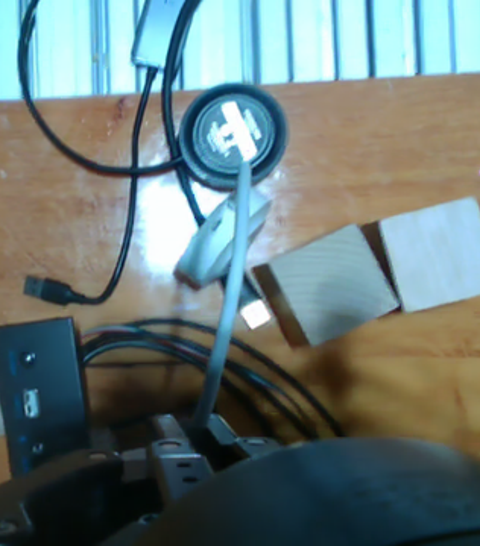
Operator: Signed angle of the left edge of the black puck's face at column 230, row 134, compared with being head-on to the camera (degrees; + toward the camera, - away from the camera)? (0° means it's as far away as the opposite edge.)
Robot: 6
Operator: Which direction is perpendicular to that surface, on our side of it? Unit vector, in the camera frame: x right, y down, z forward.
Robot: [0.12, -0.07, -0.99]
